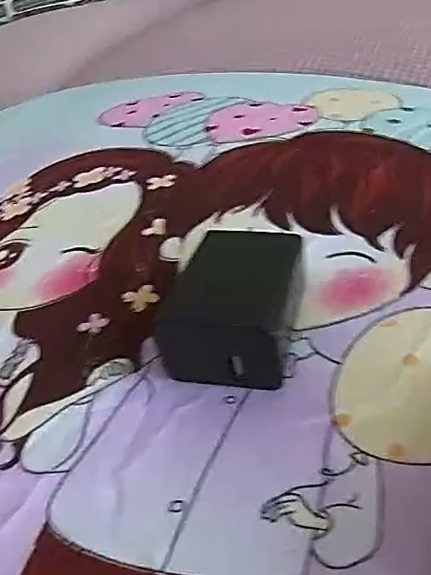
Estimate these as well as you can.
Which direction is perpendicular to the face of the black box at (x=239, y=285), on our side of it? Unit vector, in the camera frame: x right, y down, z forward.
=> x=-0.18, y=-0.74, z=-0.65
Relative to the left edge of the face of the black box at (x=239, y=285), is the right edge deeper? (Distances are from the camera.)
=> No
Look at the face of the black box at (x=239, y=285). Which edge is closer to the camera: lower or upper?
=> Lower
